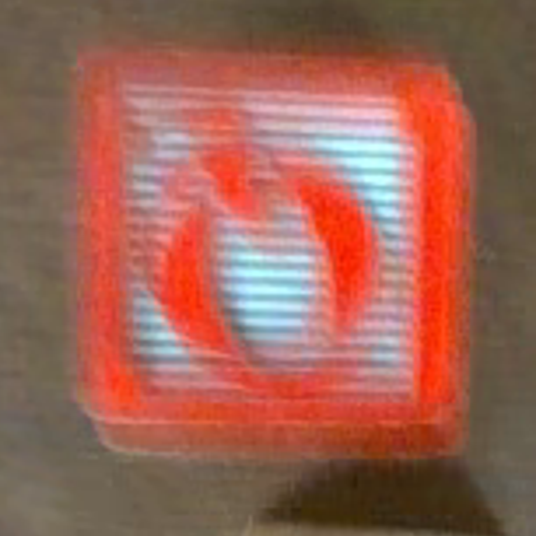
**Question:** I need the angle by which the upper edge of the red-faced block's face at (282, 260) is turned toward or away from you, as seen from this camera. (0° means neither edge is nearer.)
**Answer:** Away from me by 2°

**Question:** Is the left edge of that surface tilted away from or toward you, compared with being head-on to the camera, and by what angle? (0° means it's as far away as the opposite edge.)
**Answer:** Away from me by 3°

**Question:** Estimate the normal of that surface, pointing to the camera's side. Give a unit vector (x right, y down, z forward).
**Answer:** x=-0.07, y=-0.03, z=-1.00

